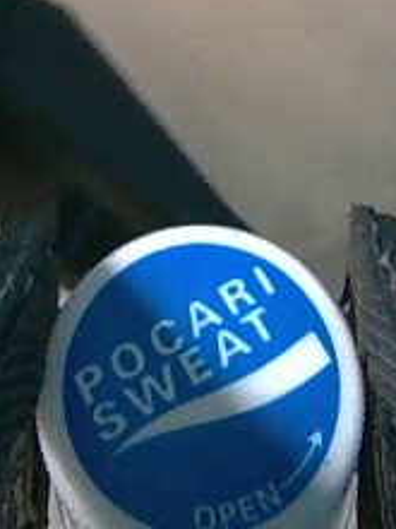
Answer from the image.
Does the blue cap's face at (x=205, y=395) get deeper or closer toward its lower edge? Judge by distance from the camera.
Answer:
closer
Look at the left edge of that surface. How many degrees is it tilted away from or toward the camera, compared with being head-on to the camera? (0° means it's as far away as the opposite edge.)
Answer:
toward by 2 deg
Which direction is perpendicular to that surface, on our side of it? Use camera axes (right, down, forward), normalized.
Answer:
x=0.02, y=-0.31, z=-0.95
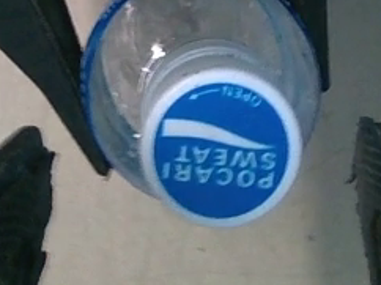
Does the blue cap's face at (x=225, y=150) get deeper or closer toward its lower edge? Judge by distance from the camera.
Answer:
deeper
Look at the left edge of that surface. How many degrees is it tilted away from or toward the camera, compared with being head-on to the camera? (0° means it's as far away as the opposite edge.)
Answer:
toward by 4 deg
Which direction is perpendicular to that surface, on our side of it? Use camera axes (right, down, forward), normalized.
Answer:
x=0.00, y=0.38, z=-0.93
